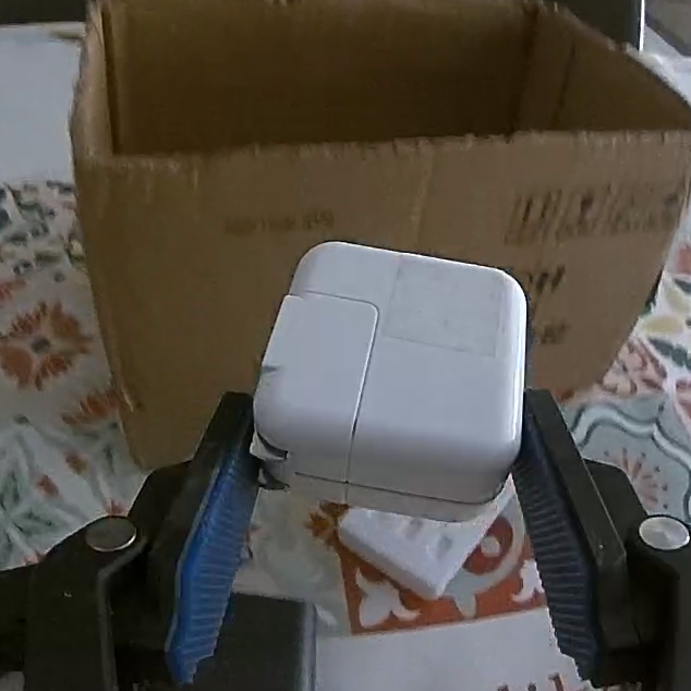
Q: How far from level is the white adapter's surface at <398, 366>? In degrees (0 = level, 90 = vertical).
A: 10 deg
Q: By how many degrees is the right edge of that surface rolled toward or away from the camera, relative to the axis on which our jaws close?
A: 4 deg away
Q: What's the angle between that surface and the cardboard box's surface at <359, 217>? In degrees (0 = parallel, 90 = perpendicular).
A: 82 deg
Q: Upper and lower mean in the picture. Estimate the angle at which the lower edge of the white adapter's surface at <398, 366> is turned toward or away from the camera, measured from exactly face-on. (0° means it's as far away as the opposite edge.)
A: 31 deg toward
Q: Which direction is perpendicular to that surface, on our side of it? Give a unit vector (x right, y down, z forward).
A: x=0.04, y=-0.54, z=-0.84
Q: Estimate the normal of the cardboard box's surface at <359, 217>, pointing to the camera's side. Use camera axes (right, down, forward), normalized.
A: x=0.26, y=0.74, z=-0.62
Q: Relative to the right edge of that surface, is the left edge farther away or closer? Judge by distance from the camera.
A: closer
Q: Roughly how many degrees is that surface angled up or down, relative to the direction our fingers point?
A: 26 deg down
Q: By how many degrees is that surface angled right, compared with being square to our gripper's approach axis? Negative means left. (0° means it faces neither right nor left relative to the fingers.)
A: 19
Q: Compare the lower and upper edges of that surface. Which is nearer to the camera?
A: upper
